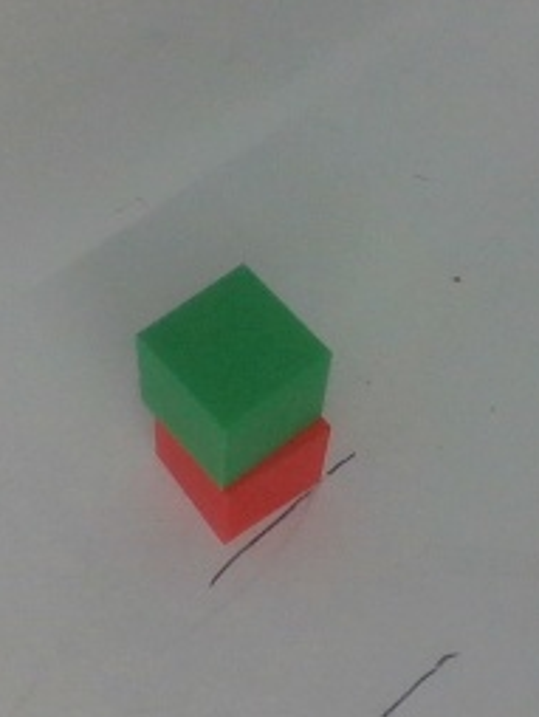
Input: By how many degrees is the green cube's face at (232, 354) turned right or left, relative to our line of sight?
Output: 3 degrees right.
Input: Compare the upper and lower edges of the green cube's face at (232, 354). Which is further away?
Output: Upper.
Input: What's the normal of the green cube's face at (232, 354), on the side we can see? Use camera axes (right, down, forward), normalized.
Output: x=0.07, y=-0.37, z=-0.93
